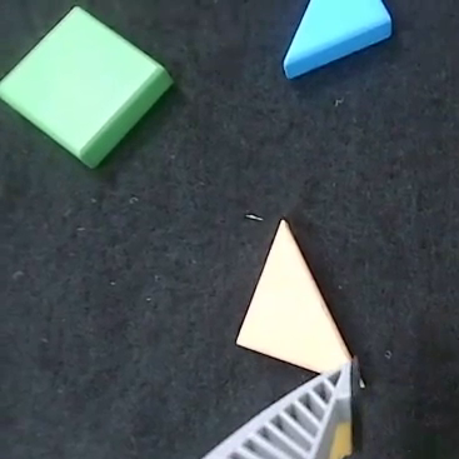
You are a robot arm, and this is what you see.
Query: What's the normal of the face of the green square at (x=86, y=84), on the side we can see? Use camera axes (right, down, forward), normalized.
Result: x=-0.27, y=-0.30, z=-0.91
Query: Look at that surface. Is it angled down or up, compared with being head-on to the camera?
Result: up
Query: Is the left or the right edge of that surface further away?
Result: the left edge
